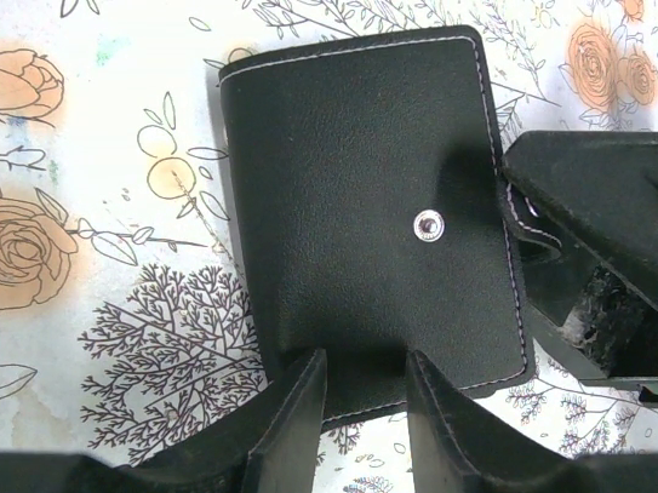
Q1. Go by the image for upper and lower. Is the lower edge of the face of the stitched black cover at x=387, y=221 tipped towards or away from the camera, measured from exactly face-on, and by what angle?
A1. Towards by 4 deg.

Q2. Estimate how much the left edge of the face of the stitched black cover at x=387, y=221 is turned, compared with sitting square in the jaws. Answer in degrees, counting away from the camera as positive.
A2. -8

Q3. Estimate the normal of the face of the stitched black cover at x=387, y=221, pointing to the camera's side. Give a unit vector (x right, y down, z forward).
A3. x=0.05, y=-0.02, z=-1.00

